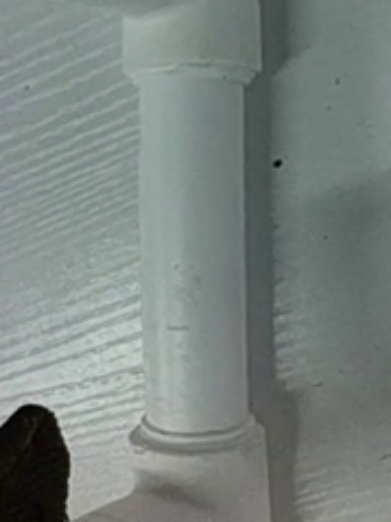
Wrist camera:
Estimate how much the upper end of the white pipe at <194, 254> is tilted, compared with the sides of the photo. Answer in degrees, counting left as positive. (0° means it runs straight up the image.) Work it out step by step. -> Ends: upper <195, 73>; lower <197, 435>
Result: 0
